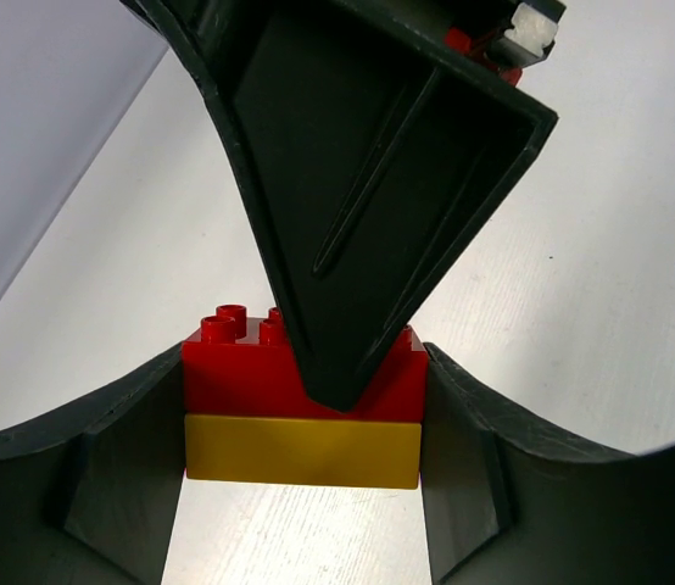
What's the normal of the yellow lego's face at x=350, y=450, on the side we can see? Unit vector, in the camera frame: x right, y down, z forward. [-0.09, 0.40, -0.91]
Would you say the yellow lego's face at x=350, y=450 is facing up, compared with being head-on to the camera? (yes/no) No
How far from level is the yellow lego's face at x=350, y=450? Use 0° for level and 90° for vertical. 50 degrees
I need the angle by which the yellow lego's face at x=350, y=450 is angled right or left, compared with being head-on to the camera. 6 degrees left
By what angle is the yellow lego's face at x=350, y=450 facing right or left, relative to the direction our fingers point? 8 degrees left
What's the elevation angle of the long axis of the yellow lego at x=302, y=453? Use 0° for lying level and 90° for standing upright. 17 degrees
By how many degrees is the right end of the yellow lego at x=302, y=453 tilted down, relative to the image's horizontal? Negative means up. 3
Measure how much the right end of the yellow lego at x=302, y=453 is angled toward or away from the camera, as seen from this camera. 3 degrees toward the camera
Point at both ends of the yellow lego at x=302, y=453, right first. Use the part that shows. x=421, y=458 and x=182, y=447
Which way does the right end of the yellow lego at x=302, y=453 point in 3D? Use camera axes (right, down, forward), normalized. [1.00, 0.03, 0.01]
